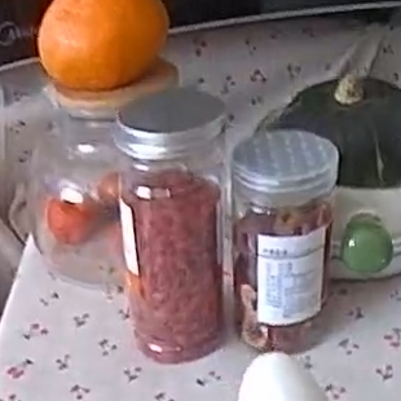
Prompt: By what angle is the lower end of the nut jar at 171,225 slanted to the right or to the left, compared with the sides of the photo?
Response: 2° to the right

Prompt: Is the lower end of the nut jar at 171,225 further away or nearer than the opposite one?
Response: further away

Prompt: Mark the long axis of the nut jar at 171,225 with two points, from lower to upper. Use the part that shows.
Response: 180,361 and 171,89

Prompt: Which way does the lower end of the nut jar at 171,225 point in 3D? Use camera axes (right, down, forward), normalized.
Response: [0.02, 0.88, 0.48]

